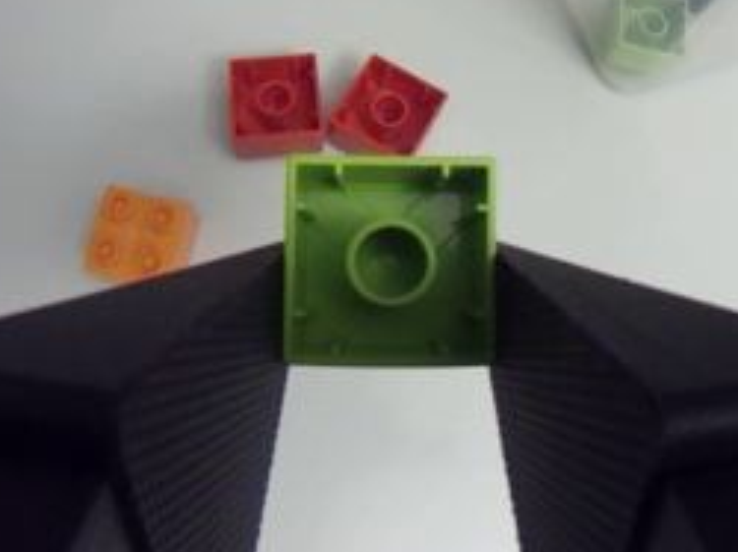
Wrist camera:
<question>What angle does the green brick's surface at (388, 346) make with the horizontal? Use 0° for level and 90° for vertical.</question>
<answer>14 deg</answer>
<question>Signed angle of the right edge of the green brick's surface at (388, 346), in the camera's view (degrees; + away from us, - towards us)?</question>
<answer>0</answer>
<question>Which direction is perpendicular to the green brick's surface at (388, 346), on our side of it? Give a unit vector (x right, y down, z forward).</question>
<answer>(-0.03, 0.04, -1.00)</answer>
